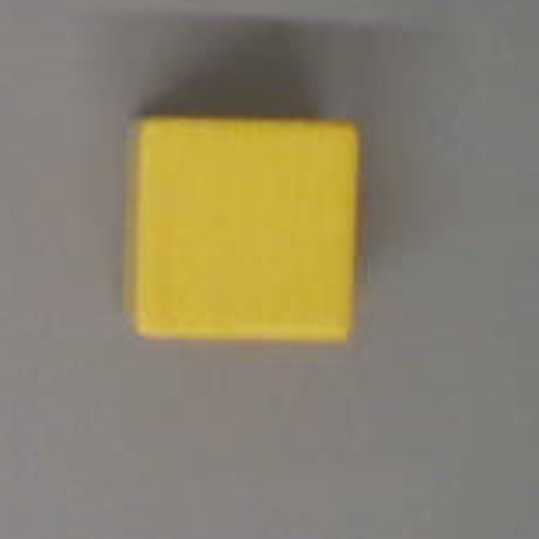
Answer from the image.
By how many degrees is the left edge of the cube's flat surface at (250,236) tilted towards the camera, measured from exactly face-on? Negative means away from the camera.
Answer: 7
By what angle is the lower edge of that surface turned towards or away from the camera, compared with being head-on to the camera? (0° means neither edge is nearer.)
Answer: 3 degrees away
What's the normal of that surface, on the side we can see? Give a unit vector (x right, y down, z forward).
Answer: x=0.13, y=0.06, z=-0.99
